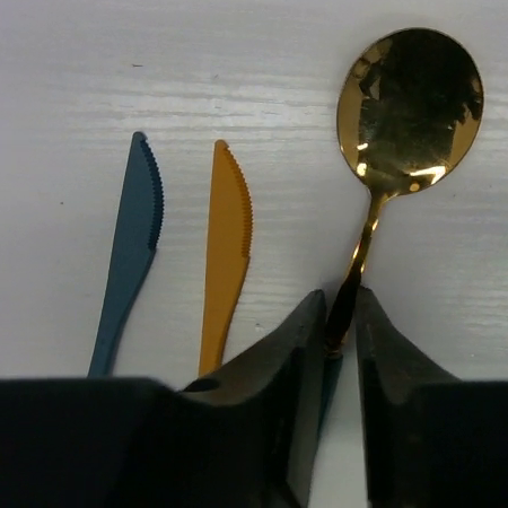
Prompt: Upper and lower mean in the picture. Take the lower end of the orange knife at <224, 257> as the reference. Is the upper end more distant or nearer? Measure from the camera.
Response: Nearer

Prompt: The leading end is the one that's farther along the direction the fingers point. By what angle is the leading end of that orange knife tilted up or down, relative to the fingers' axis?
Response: Up by 56 degrees

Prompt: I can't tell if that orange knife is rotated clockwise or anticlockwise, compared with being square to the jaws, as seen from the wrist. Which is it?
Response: Clockwise

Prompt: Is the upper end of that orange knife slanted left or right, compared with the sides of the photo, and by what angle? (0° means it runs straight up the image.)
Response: Right by 6 degrees

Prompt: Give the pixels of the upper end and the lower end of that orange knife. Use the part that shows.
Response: <237, 142> and <212, 376>

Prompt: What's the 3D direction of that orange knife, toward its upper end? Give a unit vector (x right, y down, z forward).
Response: (0.11, -0.94, -0.33)

